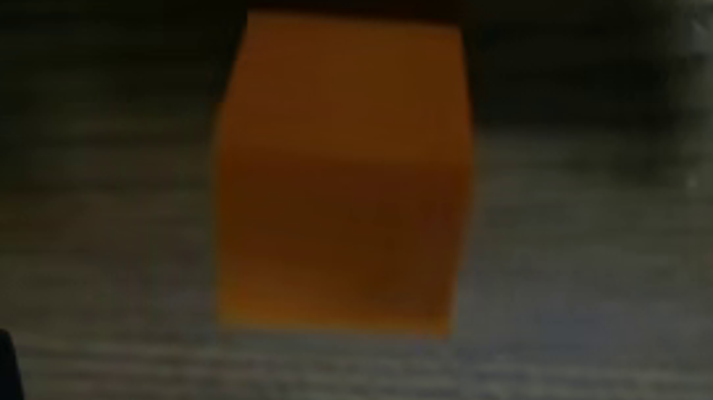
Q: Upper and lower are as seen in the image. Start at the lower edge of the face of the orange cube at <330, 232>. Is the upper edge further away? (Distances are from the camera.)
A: Nope
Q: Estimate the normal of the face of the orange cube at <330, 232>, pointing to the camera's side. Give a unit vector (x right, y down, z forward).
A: (-0.06, 0.59, -0.80)
